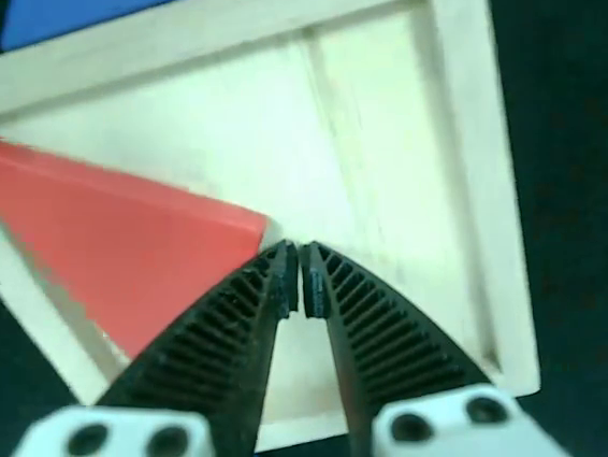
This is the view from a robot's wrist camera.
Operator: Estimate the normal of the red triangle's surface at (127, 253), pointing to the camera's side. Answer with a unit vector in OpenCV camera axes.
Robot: (-0.01, 0.53, -0.85)
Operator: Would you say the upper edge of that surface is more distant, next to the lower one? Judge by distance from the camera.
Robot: No.
